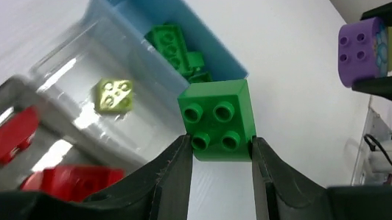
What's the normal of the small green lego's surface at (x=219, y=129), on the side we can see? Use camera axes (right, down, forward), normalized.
x=-0.30, y=0.46, z=-0.84
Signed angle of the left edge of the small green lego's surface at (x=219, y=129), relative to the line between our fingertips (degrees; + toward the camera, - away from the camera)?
-11
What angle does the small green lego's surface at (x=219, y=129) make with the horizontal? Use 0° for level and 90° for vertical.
62 degrees
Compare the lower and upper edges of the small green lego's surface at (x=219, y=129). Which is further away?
the lower edge
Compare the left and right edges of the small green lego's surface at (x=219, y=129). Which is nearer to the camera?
the right edge
